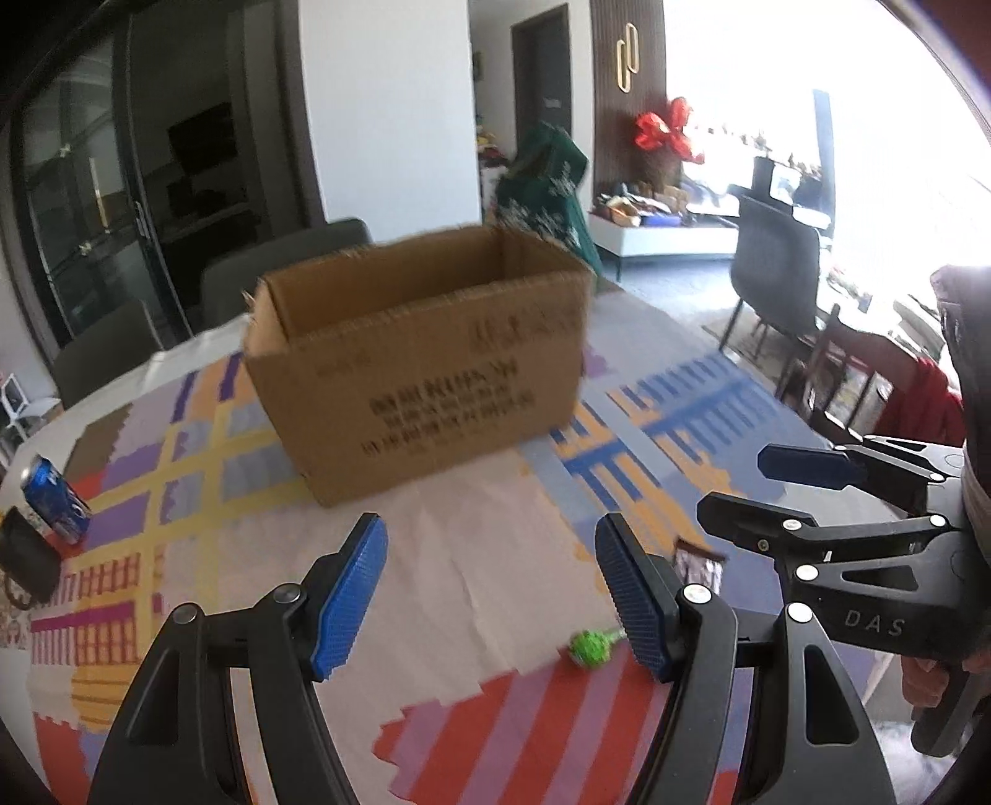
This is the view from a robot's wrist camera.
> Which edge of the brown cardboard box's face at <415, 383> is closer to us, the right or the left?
left
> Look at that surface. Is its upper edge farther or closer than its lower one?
closer
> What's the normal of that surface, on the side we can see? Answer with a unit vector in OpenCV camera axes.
x=0.39, y=0.62, z=-0.68
